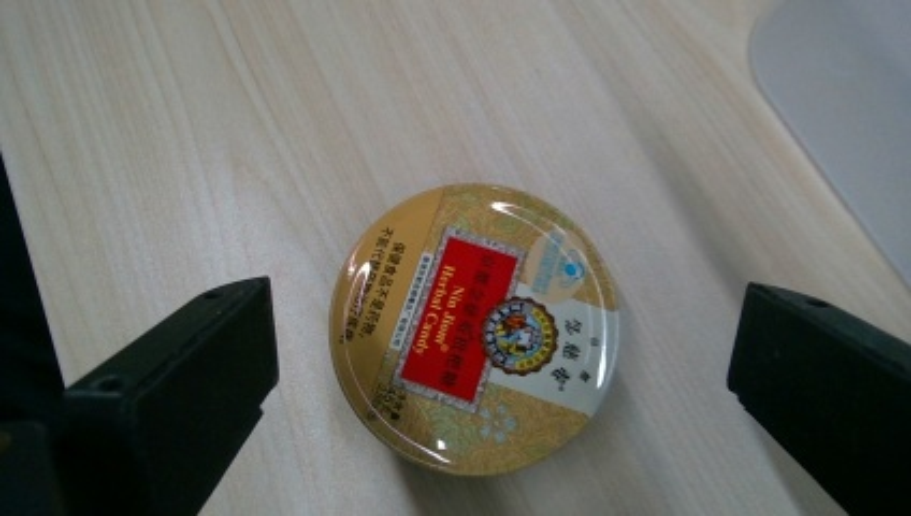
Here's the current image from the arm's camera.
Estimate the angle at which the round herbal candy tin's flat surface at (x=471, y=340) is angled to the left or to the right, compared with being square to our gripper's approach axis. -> left by 3°
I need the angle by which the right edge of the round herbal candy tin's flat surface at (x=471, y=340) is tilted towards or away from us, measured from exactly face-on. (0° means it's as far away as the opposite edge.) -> 0°
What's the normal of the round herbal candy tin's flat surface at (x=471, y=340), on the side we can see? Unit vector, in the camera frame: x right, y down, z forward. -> x=-0.03, y=-0.24, z=-0.97
